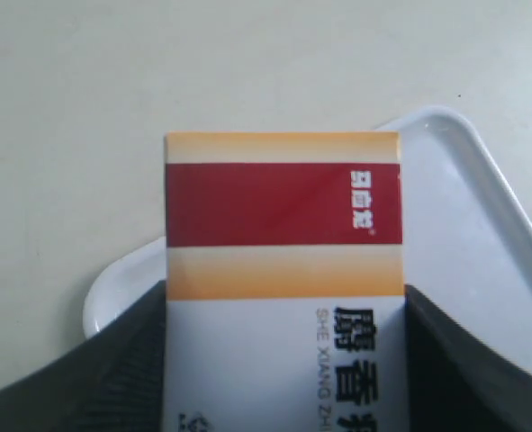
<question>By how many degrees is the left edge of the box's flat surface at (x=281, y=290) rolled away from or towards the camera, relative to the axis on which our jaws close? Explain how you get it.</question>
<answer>Normal (right, down, forward): (0.03, -0.07, -1.00)
Line between the fingertips: (1.00, 0.00, -0.04)
Result: towards by 4 degrees</answer>
